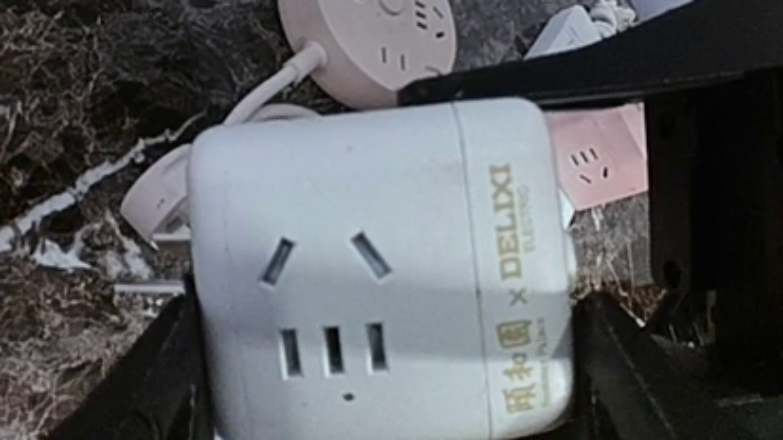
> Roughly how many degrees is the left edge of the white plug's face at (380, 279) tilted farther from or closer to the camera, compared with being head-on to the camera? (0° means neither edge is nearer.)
2 degrees farther
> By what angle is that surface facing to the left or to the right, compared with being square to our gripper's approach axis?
0 degrees
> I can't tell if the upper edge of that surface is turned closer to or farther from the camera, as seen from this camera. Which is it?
closer
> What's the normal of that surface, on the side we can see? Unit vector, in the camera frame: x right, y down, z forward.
(-0.01, 0.09, -1.00)
